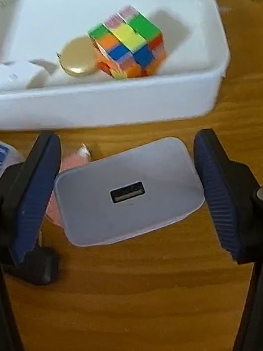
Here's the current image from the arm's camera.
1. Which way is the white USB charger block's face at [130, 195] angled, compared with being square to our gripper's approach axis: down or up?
up
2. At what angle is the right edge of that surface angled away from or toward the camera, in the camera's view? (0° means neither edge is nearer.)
toward the camera by 5 deg
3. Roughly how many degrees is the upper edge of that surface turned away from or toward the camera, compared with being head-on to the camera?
away from the camera by 4 deg
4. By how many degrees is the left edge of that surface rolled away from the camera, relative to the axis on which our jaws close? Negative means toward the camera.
6
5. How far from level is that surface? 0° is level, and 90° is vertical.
9 deg
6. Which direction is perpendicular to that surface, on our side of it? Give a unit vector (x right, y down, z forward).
(-0.08, -0.14, -0.99)
